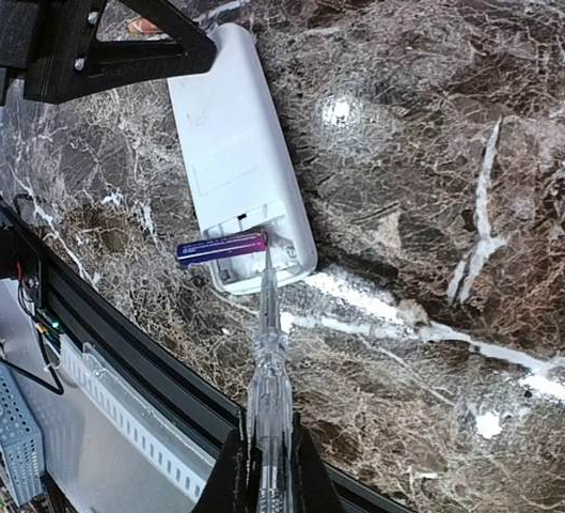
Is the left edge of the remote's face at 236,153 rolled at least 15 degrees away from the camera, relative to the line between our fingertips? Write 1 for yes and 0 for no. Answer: 1
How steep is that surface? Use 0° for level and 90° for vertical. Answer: 2 degrees.
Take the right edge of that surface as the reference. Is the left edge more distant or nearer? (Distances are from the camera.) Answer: More distant.
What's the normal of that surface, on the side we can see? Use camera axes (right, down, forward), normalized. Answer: (-0.51, 0.14, -0.85)
